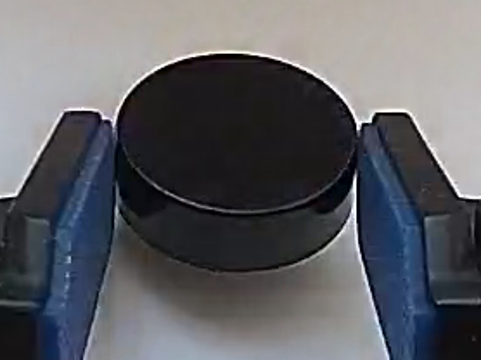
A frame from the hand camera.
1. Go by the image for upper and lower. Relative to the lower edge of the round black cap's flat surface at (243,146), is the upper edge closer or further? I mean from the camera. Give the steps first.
Normal (right, down, forward): (0.06, -0.53, -0.85)
Result: Further.
